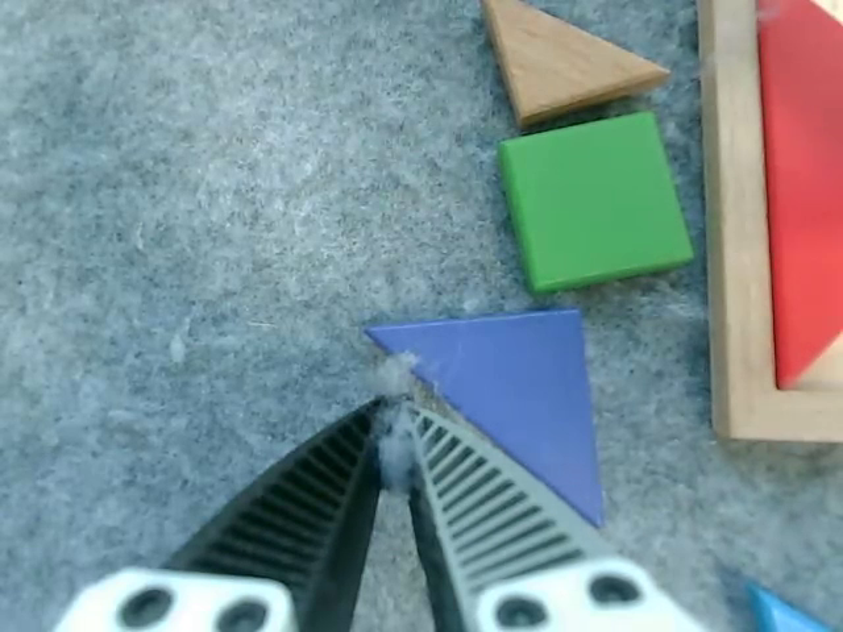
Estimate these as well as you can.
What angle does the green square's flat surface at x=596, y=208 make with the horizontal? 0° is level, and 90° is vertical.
3°.
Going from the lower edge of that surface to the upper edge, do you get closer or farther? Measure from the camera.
Farther.
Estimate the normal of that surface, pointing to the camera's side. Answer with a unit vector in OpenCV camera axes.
x=-0.04, y=-0.13, z=-0.99
